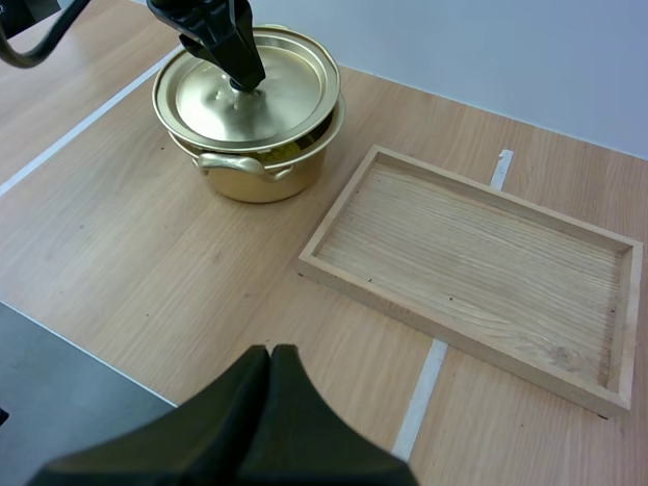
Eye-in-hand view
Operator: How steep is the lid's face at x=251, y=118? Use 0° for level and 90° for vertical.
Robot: 4°
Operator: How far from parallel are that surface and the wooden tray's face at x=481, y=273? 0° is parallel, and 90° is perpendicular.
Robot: 4°
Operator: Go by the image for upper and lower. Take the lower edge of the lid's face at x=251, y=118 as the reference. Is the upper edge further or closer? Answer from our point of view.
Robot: further
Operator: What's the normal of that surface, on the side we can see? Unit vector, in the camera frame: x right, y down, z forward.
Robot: x=0.05, y=-0.51, z=-0.86
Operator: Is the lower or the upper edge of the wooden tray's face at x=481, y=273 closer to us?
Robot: the lower edge
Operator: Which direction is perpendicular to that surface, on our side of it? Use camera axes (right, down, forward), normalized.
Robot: x=0.03, y=-0.56, z=-0.83
